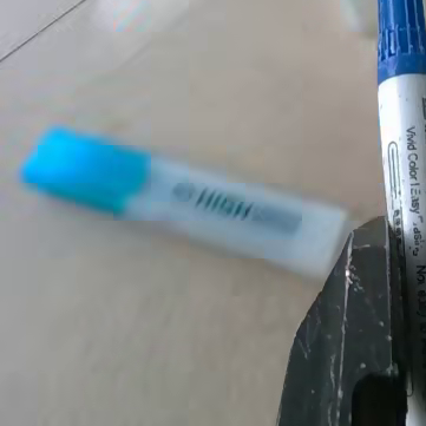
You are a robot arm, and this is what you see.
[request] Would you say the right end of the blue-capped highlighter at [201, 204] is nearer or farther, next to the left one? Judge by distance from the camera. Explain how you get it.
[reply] Ends: right [342, 250]; left [30, 149]
Axis, left to right (right, down, forward): x=0.90, y=0.31, z=-0.32
Result: nearer
